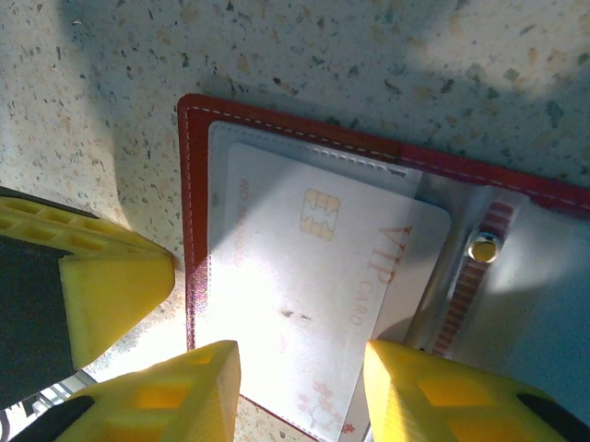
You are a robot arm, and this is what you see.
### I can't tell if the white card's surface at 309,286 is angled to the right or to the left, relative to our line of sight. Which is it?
left

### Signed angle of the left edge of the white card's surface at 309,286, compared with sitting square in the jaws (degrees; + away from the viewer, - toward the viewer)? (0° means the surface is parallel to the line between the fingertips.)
30

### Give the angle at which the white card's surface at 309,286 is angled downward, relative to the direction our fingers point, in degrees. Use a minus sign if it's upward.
-2

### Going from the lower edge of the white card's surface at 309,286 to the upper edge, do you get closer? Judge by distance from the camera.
yes

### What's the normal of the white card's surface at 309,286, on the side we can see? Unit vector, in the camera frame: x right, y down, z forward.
x=-0.51, y=0.35, z=-0.79

